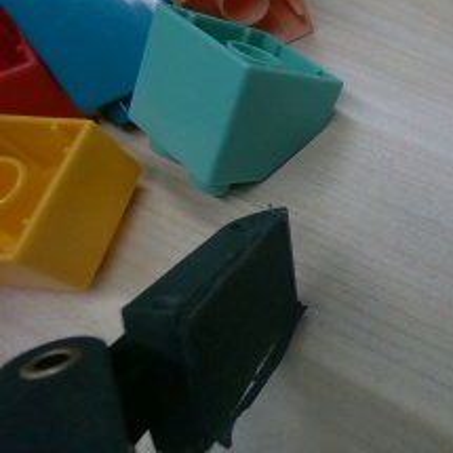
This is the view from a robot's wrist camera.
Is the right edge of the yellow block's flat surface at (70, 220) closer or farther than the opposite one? Farther.
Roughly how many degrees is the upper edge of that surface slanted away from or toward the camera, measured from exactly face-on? Toward the camera by 10°.
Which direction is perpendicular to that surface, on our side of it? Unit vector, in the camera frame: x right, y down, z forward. [0.88, 0.12, -0.46]
